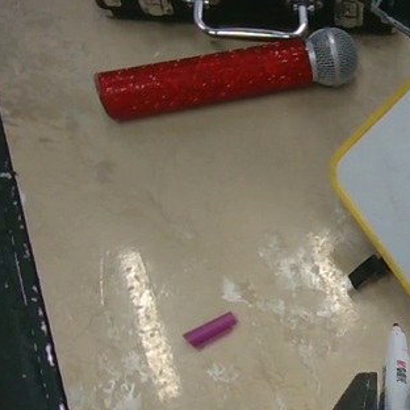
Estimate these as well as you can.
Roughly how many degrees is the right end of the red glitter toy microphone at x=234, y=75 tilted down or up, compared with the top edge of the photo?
11° up
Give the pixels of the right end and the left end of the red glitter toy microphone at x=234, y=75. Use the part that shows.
x=357, y=52 and x=101, y=101
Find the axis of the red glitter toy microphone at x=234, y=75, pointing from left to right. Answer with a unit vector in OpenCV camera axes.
x=0.96, y=-0.26, z=-0.13
